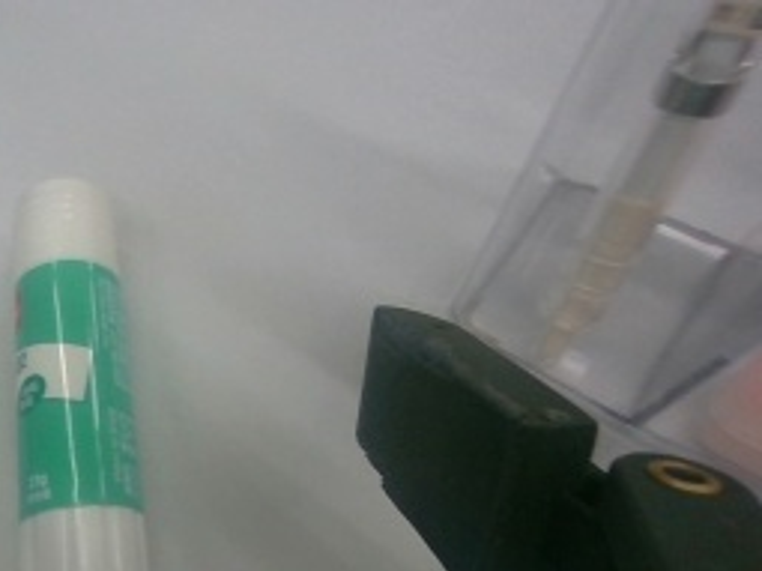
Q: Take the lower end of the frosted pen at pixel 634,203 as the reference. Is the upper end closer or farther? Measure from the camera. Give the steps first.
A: Ends: upper 748,1; lower 548,363
Axis, lower to upper (right, down, forward): (0.24, -0.85, -0.47)
Result: Closer
